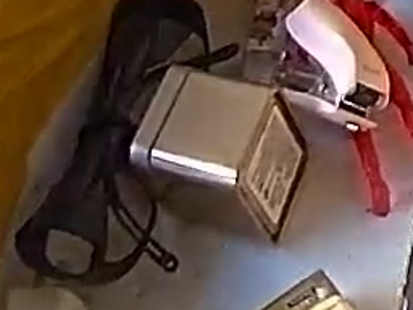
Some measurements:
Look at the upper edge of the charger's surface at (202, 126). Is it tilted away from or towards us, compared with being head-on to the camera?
away
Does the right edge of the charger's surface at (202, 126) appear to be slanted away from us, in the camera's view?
no
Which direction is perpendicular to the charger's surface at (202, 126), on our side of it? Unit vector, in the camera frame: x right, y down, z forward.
[-0.36, -0.54, -0.76]
